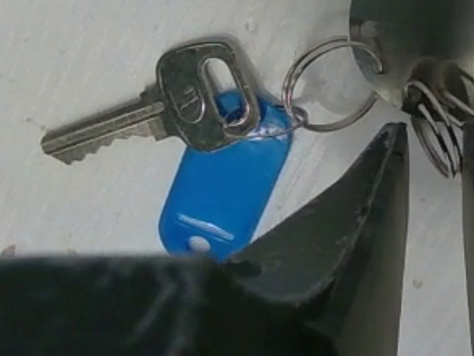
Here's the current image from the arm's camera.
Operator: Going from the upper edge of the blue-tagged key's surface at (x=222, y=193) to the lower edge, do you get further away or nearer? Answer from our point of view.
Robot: further away
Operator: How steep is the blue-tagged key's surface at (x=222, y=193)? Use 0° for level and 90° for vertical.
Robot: 2 degrees
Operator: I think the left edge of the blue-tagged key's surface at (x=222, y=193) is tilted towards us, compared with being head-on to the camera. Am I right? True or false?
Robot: false
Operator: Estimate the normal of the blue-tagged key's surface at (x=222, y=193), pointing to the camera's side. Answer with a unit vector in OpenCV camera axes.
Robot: (-0.21, 0.46, -0.86)
